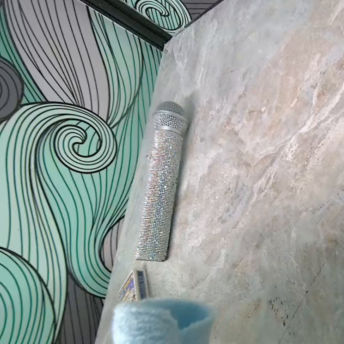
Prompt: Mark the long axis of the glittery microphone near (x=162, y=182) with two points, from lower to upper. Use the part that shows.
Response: (x=151, y=260) and (x=173, y=102)

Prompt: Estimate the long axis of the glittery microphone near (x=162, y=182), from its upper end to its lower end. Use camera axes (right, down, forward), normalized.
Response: x=-0.16, y=0.96, z=-0.25

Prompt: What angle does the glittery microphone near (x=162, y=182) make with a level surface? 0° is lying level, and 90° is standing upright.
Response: 3°

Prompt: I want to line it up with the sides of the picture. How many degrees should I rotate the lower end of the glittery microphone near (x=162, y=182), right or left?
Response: turn it 8° right

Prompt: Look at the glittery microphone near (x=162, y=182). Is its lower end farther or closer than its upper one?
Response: closer

